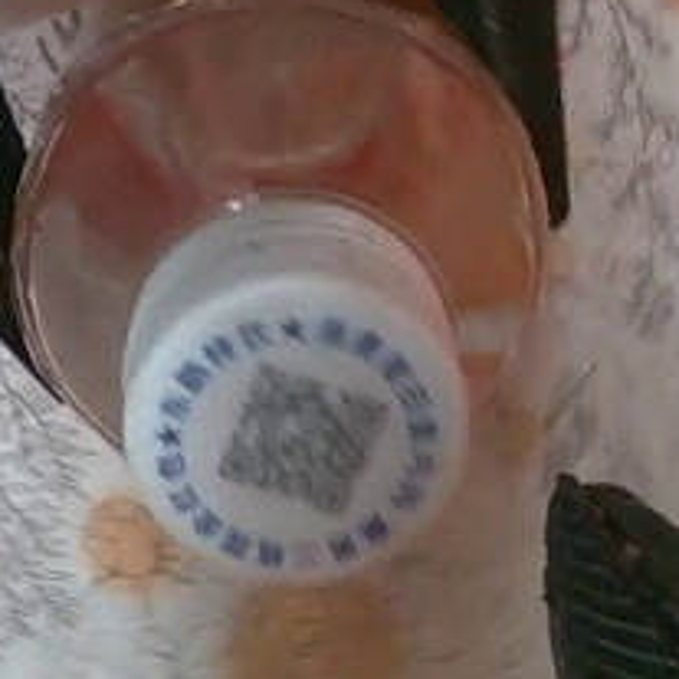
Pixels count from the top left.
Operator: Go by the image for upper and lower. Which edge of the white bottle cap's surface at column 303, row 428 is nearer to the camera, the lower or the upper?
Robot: the upper edge
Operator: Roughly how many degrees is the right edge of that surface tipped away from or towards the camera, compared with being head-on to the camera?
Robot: 7 degrees away from the camera
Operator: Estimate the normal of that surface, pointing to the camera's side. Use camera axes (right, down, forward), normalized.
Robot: x=0.13, y=0.38, z=-0.91
